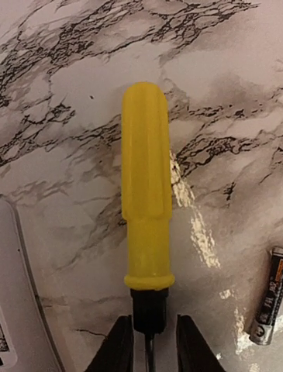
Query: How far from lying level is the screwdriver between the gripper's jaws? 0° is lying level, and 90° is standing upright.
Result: 1 degree
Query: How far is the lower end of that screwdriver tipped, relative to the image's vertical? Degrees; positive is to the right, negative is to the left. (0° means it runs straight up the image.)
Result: 2
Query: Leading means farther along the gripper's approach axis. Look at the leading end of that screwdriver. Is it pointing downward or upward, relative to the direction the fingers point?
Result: up
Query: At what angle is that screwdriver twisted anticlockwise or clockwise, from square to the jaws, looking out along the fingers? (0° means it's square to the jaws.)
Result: anticlockwise by 1 degree
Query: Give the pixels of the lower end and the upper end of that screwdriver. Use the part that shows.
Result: (x=152, y=371) and (x=143, y=82)
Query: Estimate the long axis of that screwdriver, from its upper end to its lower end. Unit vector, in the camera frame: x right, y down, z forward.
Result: [0.02, 0.99, -0.13]
